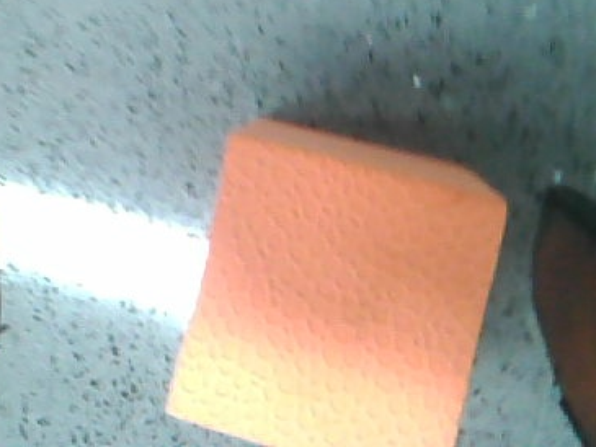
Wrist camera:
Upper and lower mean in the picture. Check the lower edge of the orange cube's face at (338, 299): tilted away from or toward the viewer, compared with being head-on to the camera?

away

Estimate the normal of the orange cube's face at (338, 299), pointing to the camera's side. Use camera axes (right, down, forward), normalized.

(-0.06, 0.19, -0.98)

